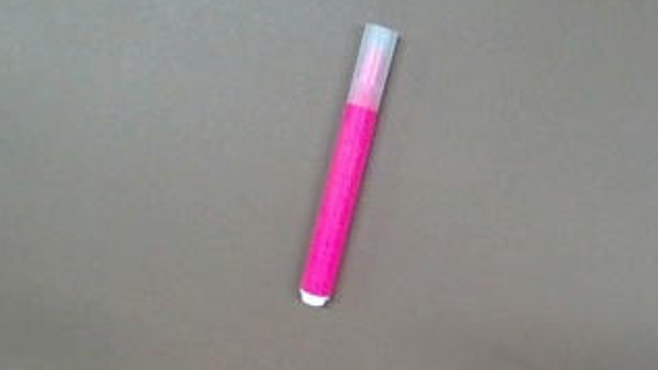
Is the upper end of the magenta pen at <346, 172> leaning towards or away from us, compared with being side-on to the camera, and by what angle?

1 degree towards

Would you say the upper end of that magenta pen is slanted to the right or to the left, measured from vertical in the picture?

Right

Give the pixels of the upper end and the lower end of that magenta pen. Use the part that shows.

<382, 27> and <313, 305>

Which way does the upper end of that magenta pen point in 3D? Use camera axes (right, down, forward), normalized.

[0.25, -0.97, -0.03]

